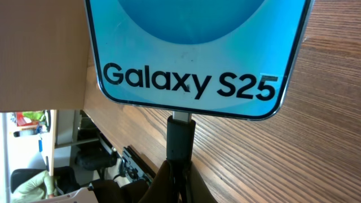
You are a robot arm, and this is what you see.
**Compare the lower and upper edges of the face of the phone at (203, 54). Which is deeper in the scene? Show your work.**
Normal (right, down, forward): (-0.18, 0.42, -0.89)
Result: the lower edge

